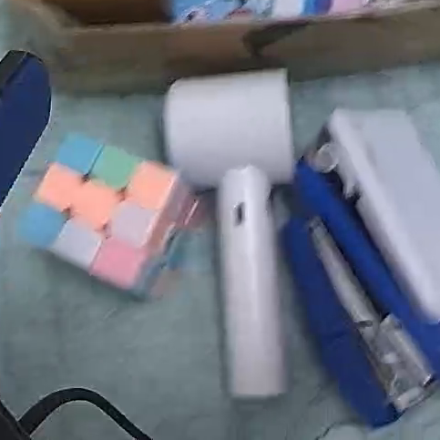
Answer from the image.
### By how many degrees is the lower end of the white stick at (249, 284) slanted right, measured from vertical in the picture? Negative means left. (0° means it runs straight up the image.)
4

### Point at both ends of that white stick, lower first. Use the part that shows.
(258, 399) and (242, 166)

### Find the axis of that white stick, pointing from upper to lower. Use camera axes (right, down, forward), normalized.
x=0.03, y=0.99, z=-0.12

